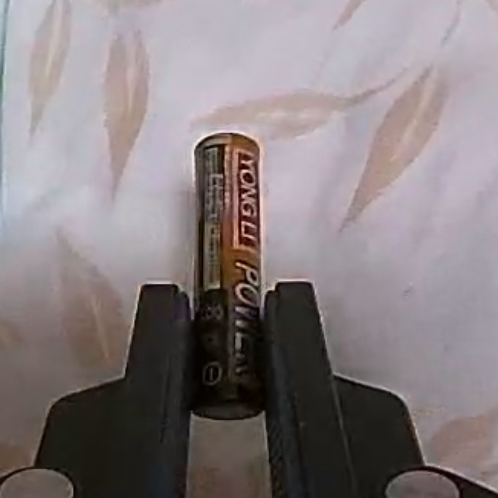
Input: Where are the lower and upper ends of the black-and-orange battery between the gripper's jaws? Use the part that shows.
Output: (231, 417) and (229, 133)
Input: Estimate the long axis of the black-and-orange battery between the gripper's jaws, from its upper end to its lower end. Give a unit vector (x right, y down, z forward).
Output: x=0.02, y=0.84, z=-0.55
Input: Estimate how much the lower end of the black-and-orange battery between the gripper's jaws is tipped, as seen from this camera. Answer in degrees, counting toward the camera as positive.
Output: 32
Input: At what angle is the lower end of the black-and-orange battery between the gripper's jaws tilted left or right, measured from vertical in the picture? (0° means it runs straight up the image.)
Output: 0 deg
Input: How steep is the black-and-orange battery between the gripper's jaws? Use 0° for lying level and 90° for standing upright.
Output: 2 deg
